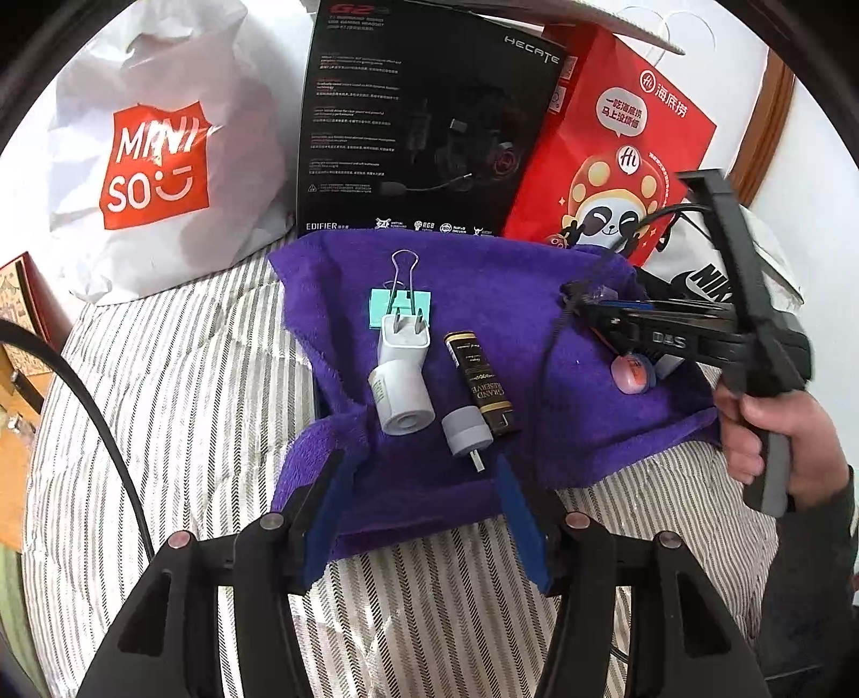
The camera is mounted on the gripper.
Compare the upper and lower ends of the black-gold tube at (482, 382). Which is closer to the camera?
Lower.
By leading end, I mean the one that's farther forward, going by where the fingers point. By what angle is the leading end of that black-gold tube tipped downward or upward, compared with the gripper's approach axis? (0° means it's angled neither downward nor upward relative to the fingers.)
40 degrees up.
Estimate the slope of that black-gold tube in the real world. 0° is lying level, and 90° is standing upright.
1 degree.
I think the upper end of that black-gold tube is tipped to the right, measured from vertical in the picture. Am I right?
No.
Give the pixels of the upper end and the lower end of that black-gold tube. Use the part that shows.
(455, 330) and (507, 434)
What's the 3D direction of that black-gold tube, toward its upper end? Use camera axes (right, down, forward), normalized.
[-0.33, -0.75, 0.58]
